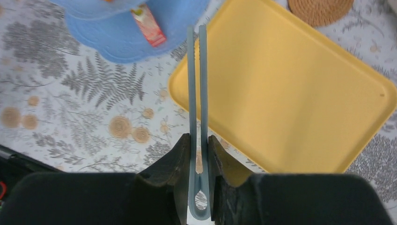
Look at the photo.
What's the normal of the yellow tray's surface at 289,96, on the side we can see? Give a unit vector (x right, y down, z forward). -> x=-0.10, y=-0.01, z=-0.99
